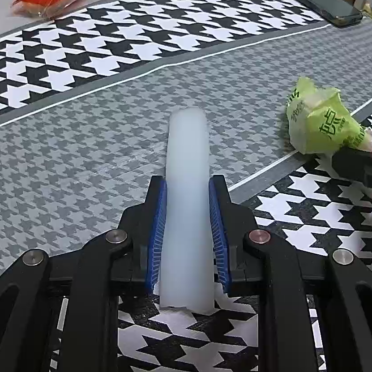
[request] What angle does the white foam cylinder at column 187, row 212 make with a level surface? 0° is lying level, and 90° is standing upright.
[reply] 2°
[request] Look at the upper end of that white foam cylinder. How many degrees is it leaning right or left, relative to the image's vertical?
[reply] 0°
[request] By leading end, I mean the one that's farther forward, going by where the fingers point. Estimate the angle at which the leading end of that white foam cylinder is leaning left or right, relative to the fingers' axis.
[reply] 0°
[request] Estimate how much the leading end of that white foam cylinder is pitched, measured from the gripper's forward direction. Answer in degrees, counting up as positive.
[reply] 31
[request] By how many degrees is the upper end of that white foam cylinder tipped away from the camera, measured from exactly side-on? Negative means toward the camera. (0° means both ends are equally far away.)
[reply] 27
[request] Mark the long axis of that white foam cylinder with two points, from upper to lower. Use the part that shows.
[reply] column 187, row 108 and column 187, row 314
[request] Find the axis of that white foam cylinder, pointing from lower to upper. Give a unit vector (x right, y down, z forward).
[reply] [0.00, -0.88, 0.48]
